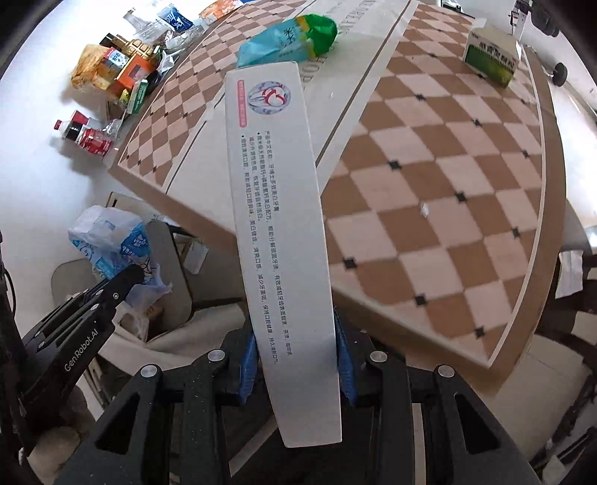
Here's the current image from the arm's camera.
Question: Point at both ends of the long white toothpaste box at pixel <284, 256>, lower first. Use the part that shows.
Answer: <317, 446> and <257, 65>

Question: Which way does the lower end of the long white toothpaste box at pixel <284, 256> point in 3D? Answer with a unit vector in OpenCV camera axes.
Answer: x=0.15, y=0.99, z=0.00

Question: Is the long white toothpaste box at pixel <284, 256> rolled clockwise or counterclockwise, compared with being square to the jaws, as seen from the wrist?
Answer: counterclockwise

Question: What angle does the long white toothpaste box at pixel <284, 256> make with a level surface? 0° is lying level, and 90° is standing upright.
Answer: 11 degrees

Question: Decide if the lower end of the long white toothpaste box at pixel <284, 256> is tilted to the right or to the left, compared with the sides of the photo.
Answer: to the right

